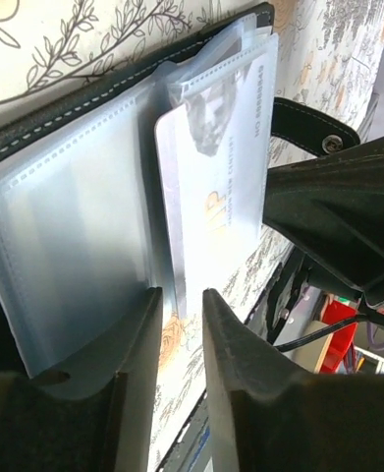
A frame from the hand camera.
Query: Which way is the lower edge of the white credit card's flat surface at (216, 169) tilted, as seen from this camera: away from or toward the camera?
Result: away from the camera
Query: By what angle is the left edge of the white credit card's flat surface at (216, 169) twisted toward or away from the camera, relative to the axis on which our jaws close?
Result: toward the camera by 54°
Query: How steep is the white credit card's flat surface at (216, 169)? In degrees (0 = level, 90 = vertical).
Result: 5°
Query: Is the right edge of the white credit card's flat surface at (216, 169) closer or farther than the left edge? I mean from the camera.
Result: farther
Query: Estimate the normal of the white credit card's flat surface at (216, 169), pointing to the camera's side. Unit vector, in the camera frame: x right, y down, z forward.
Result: [0.81, 0.38, -0.44]
